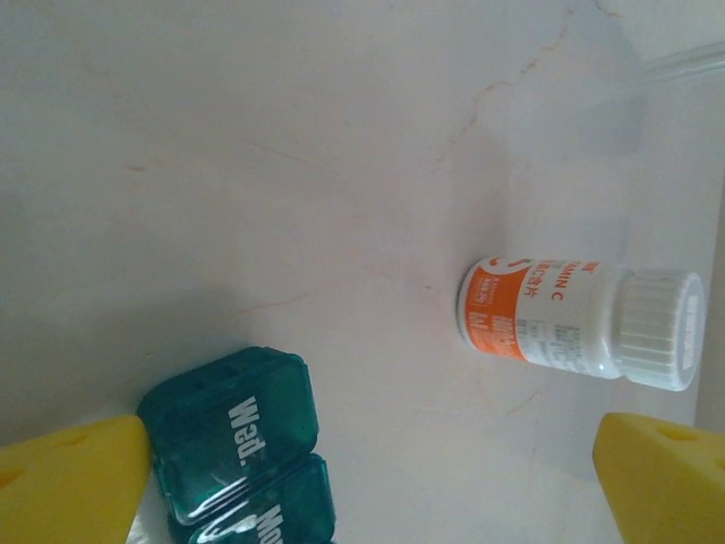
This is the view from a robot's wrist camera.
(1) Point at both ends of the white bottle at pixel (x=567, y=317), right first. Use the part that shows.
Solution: (x=702, y=340) and (x=457, y=299)
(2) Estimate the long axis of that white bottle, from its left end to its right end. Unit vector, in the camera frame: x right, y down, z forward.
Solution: x=0.69, y=0.10, z=-0.71
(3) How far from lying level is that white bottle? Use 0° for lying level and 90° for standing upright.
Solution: 87 degrees
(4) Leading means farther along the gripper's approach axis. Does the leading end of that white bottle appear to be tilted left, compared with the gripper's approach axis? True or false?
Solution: true
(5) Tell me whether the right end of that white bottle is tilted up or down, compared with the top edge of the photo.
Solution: down
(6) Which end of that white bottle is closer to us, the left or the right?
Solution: the right end
